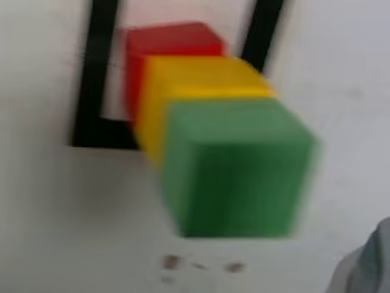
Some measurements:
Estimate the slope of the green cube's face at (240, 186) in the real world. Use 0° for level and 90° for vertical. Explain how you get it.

Normal (right, down, forward): x=0.26, y=0.42, z=-0.87
Up: x=0.29, y=0.44, z=-0.85
Result: 2°.

